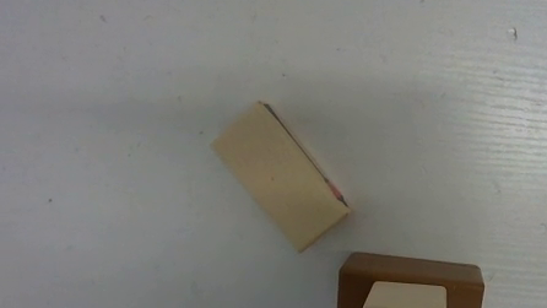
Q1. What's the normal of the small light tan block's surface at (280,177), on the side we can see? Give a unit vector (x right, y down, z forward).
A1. (-0.31, 0.04, -0.95)

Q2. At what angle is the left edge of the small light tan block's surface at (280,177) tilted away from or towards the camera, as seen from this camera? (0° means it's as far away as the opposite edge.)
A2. away from the camera by 18 deg

